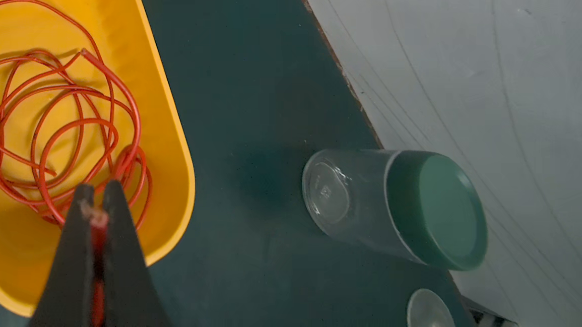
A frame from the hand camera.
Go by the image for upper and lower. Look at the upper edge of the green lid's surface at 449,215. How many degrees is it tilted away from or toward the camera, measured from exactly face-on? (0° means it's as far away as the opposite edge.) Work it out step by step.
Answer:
Normal (right, down, forward): [0.72, -0.01, -0.70]
Result: 0 degrees
